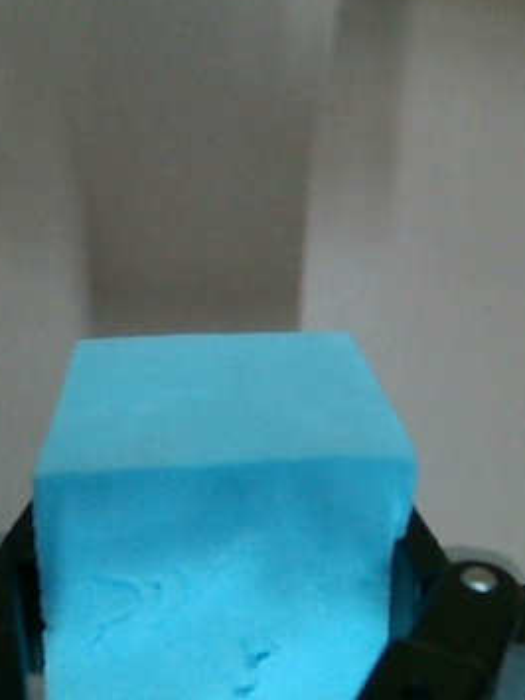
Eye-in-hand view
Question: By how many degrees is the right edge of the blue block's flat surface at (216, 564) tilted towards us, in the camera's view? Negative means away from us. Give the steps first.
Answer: Normal (right, down, forward): x=0.13, y=0.32, z=-0.94
Result: -6

